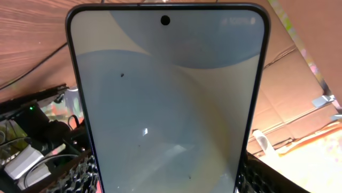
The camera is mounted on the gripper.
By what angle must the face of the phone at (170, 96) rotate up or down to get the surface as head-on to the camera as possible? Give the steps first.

Normal (right, down, forward): [-0.04, 0.36, -0.93]
Result: Turn it 21° up

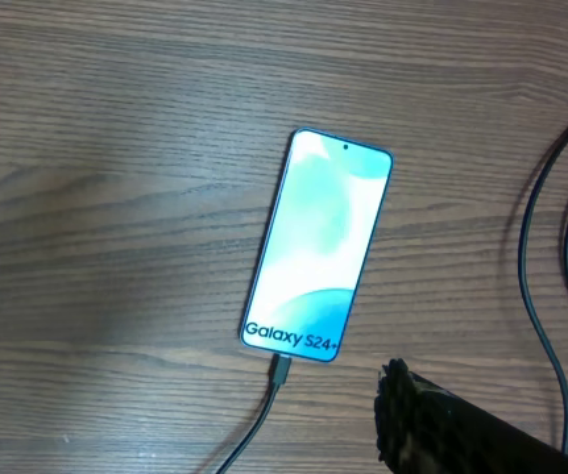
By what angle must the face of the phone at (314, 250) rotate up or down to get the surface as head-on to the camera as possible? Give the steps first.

Normal (right, down, forward): [0.30, 0.12, -0.95]
Result: Turn it 9° up

